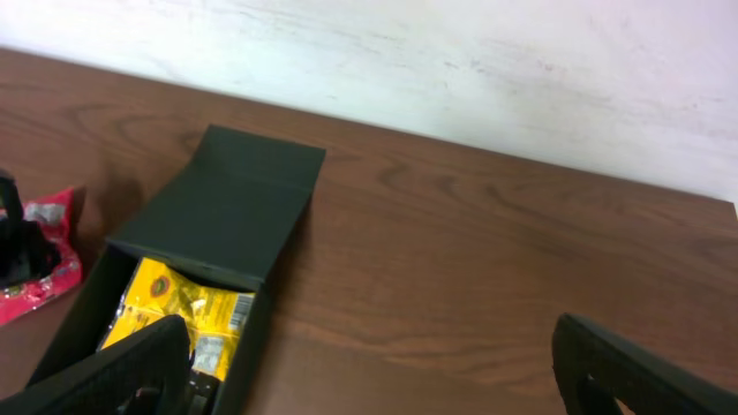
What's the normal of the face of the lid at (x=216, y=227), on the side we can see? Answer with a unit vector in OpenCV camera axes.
(0.15, -0.77, -0.62)
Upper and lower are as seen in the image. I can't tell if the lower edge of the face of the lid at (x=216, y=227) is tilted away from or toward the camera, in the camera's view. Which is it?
toward the camera
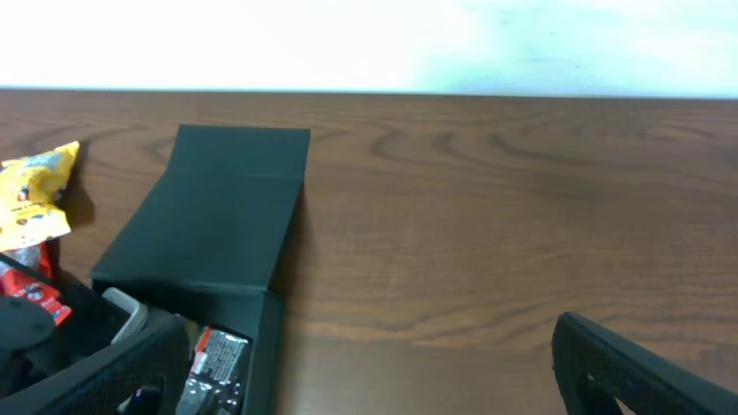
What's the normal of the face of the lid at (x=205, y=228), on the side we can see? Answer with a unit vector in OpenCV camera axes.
(-0.01, -0.72, -0.70)
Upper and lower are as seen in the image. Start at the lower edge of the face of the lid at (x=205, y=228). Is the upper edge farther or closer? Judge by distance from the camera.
farther
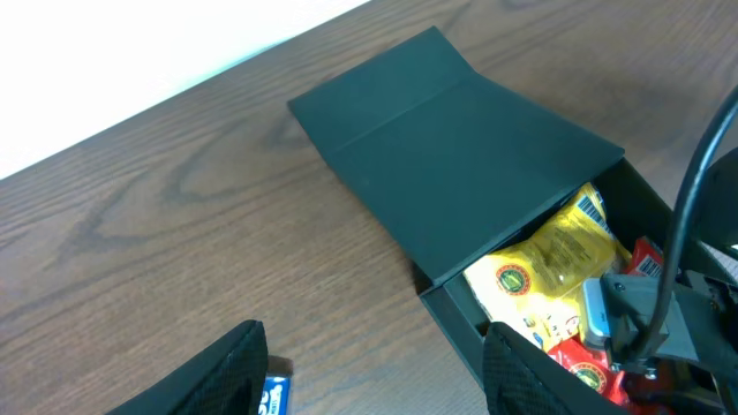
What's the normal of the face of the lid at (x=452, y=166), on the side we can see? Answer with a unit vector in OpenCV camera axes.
(-0.20, -0.63, -0.75)
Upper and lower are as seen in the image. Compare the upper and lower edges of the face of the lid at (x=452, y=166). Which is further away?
the upper edge
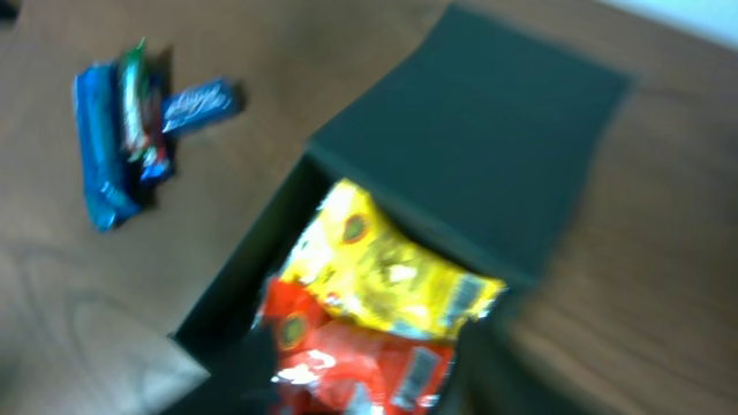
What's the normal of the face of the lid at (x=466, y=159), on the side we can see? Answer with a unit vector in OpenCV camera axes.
(0.12, -0.58, -0.80)
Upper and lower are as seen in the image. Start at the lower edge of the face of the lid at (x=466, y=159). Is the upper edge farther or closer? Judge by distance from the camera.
farther
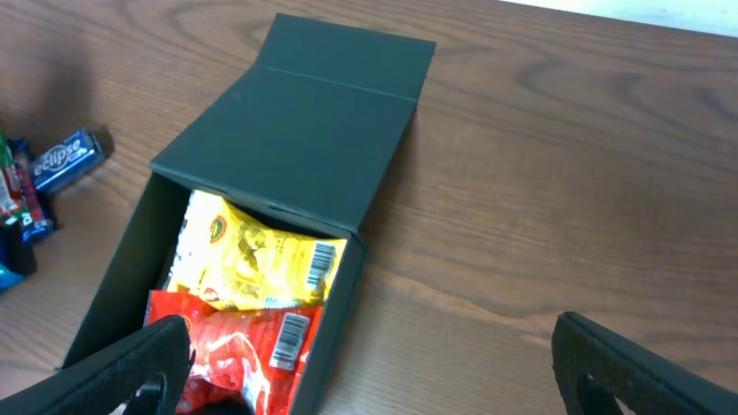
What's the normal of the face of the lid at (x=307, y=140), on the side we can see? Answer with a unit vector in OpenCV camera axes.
(0.03, -0.64, -0.77)
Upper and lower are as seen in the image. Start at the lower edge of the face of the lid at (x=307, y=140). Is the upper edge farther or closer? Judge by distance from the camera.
farther
